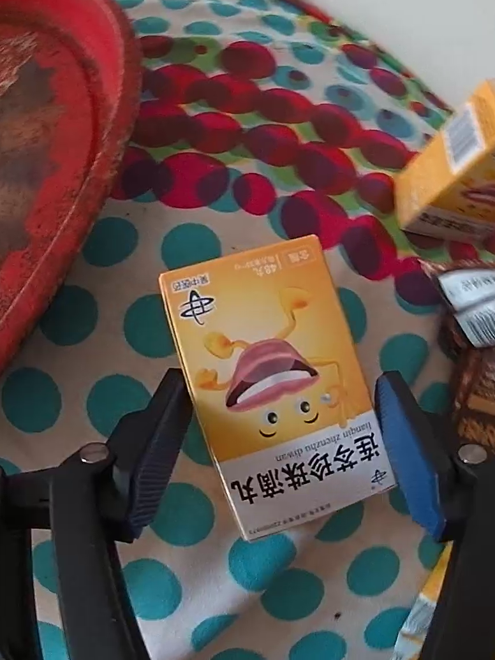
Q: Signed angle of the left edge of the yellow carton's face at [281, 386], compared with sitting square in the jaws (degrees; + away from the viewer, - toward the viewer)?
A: -6
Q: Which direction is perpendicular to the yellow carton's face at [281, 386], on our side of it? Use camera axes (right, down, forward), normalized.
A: x=0.04, y=-0.11, z=-0.99
